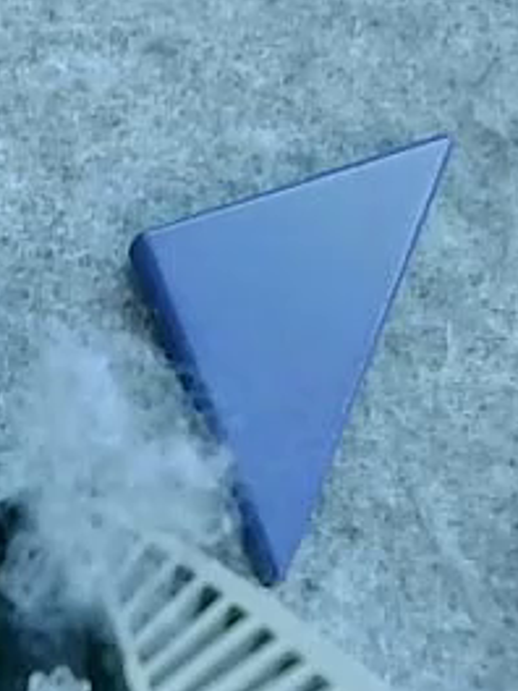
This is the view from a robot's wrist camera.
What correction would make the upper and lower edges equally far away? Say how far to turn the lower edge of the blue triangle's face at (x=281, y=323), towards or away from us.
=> Turn it away from us by 13 degrees.
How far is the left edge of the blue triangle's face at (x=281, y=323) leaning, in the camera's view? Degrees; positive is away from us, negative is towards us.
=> -16
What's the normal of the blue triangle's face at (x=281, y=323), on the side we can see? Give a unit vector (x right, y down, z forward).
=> [0.25, -0.20, -0.95]
